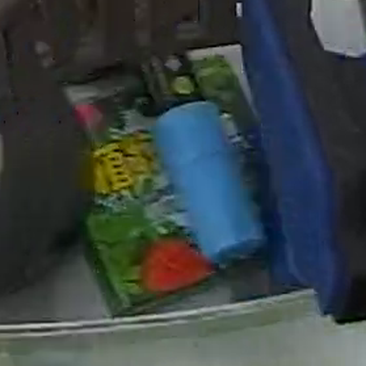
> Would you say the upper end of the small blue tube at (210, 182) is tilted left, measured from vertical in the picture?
yes
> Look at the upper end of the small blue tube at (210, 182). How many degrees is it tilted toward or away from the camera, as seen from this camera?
away from the camera by 13 degrees
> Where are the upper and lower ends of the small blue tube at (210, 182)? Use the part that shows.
(182, 104) and (238, 260)
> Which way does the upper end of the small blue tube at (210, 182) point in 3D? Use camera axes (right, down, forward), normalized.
x=-0.31, y=-0.92, z=0.23
